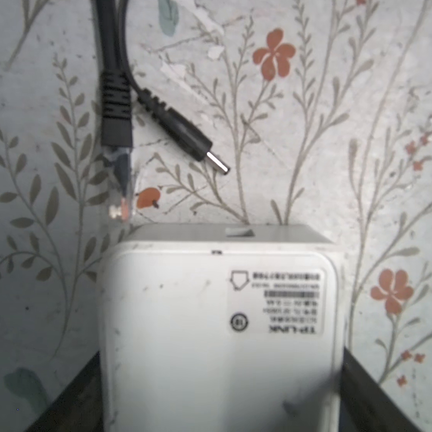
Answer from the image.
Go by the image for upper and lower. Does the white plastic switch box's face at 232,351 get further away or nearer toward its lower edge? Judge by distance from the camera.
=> Further away.
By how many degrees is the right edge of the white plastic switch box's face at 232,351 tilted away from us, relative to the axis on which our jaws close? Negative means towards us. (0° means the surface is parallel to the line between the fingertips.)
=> -1
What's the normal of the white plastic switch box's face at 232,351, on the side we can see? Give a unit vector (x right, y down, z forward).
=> [-0.01, 0.20, -0.98]
